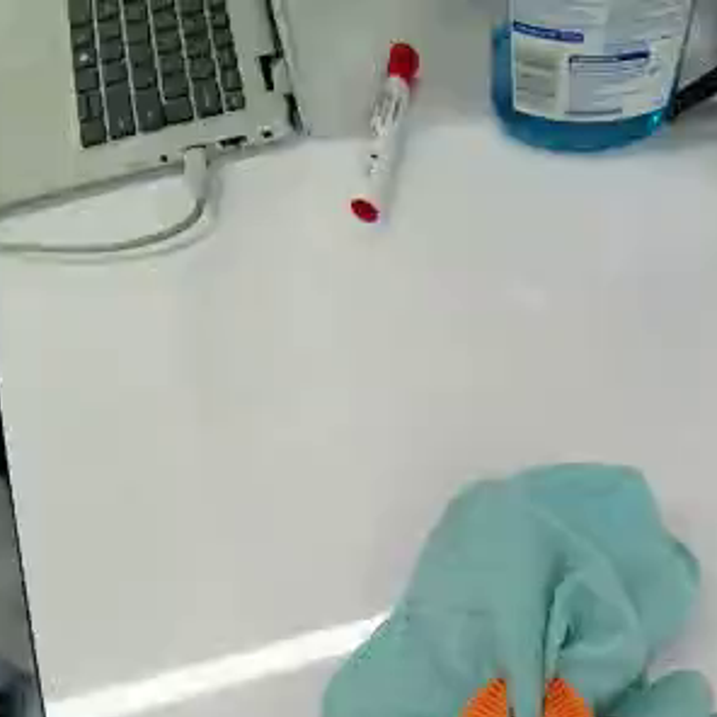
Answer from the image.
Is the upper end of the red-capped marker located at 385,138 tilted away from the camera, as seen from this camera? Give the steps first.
Ends: upper 407,44; lower 366,222
Axis, lower to upper (right, down, forward): (0.23, -0.85, 0.48)
Result: yes
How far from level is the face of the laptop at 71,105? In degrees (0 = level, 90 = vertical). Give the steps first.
Normal (right, down, forward): (-0.16, -0.51, -0.85)
Up: (-0.22, -0.54, -0.81)
Result: 5 degrees
